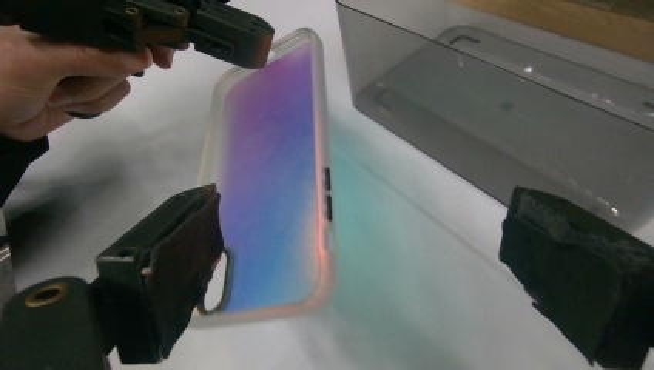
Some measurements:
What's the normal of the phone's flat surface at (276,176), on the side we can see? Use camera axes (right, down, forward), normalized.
x=-0.54, y=-0.42, z=-0.73
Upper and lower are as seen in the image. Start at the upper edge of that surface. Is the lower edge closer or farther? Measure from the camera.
Closer.
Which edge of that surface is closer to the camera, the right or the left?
Right.
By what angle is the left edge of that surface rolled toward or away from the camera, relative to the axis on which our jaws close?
33 deg away.
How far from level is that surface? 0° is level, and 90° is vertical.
23 deg.
